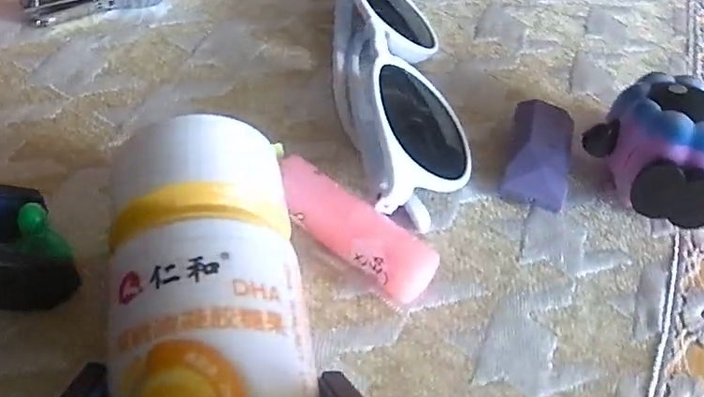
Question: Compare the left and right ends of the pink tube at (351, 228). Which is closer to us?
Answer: The right end

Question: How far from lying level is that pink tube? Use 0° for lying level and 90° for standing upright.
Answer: 1 degree

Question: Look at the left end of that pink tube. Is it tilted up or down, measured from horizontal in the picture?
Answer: Up

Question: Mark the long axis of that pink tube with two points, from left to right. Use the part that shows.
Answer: (275, 169) and (426, 288)

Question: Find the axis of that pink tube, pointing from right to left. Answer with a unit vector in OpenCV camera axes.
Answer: [-0.76, -0.58, 0.28]

